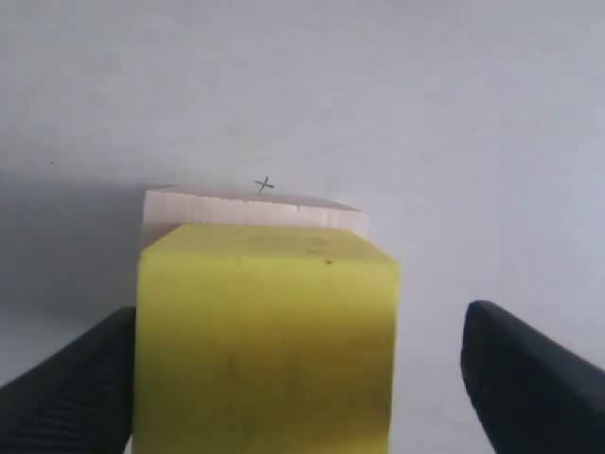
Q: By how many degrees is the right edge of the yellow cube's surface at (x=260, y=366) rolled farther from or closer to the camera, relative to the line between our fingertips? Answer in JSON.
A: {"direction": "farther", "degrees": 5}
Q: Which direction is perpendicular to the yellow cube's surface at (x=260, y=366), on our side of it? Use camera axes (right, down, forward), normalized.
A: [0.11, 0.05, -0.99]
